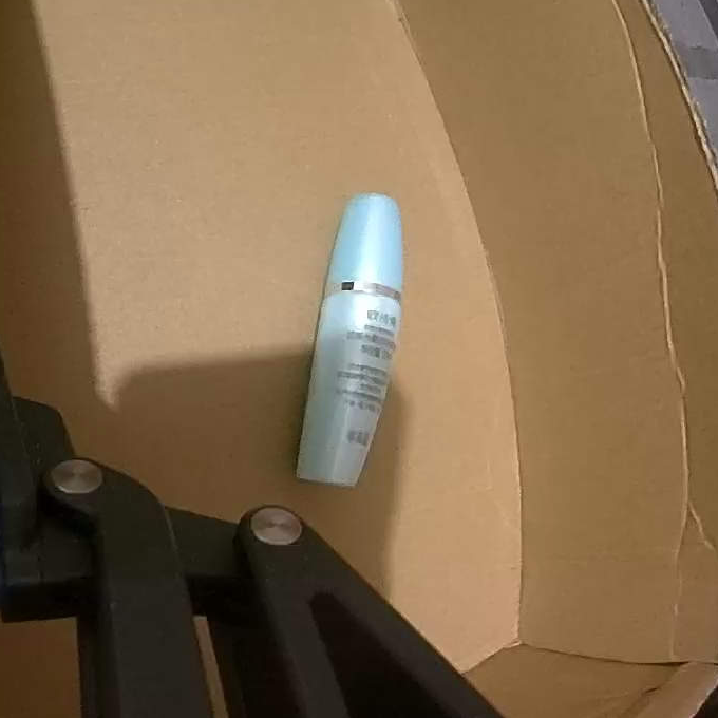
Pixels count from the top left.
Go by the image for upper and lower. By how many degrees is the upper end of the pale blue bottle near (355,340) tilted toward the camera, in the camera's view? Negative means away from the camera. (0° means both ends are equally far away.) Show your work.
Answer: Ends: upper (371,194); lower (324,484)
Axis, lower to upper (right, down, forward): (0.15, -0.97, 0.18)
Result: -12
